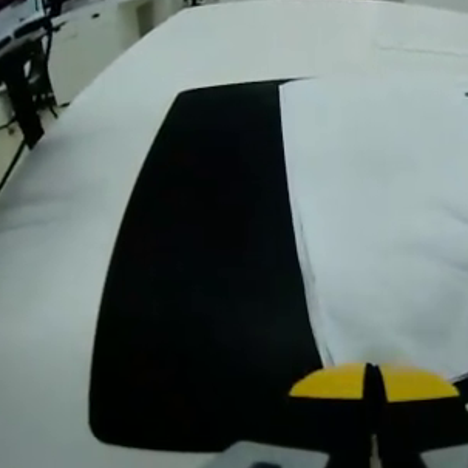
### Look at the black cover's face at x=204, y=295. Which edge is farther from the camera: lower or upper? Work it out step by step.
Normal (right, down, forward): x=-0.19, y=-0.66, z=-0.73
Result: upper

